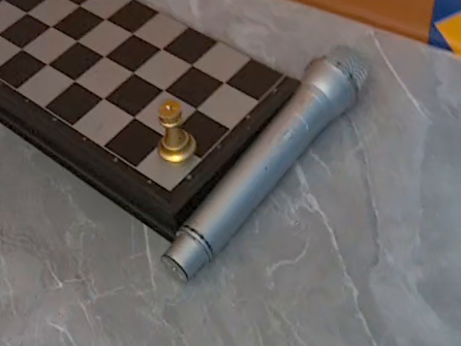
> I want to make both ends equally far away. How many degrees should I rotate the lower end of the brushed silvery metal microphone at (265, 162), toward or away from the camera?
Turn it 29 degrees away from the camera
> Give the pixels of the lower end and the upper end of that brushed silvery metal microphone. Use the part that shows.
(173, 269) and (358, 53)
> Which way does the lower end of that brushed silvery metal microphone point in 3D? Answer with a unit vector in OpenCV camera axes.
x=-0.62, y=0.66, z=-0.42
